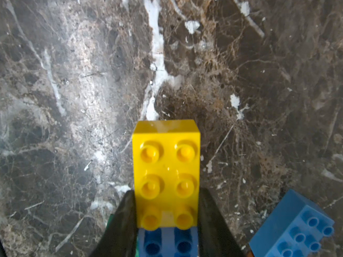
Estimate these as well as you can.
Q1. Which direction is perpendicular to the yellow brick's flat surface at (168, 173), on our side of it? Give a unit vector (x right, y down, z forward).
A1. (0.07, 0.30, -0.95)

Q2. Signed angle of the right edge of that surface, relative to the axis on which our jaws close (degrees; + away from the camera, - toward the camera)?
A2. 3

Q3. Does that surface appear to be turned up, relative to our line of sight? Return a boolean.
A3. False

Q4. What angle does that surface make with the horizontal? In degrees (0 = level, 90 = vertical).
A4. 3°

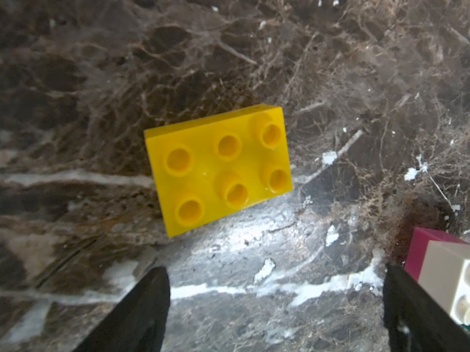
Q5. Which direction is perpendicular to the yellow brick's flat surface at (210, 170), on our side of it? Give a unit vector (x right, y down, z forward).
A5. (0.30, 0.28, -0.91)

